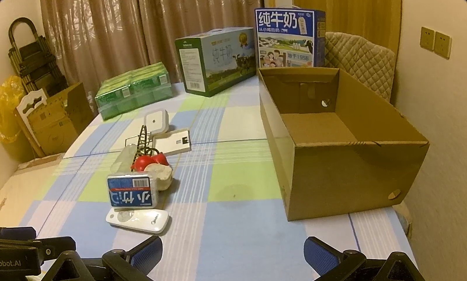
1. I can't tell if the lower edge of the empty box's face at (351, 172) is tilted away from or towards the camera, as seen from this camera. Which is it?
Away from the camera
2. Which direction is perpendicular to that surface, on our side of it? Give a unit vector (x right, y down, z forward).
x=0.00, y=0.54, z=-0.84
